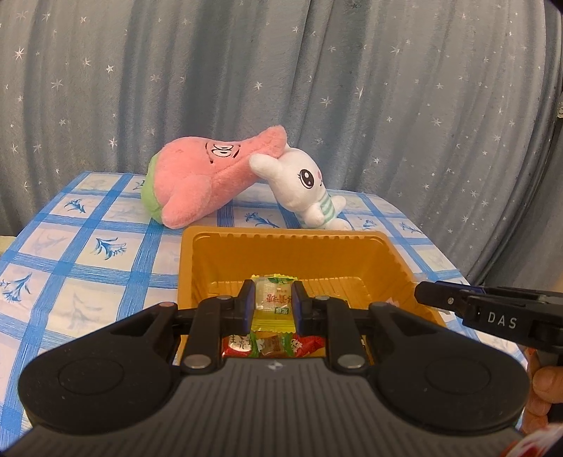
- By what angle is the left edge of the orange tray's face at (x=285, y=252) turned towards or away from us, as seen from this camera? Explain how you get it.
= Normal (right, down, forward): [0.27, 0.42, -0.87]
Result: Towards us by 19 deg
